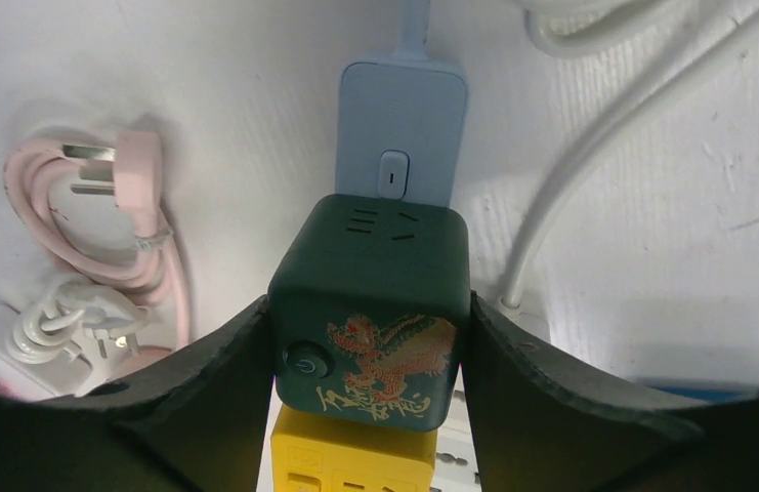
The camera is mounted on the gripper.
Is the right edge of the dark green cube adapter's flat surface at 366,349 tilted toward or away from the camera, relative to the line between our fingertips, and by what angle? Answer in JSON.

{"direction": "toward", "degrees": 9}

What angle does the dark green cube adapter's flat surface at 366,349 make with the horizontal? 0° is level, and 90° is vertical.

5°

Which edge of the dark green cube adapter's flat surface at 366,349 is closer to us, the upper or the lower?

The upper edge

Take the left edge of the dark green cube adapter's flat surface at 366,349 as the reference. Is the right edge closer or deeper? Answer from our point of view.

Closer

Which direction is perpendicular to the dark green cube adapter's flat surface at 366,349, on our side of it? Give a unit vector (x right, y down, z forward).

[-0.14, 0.48, -0.87]

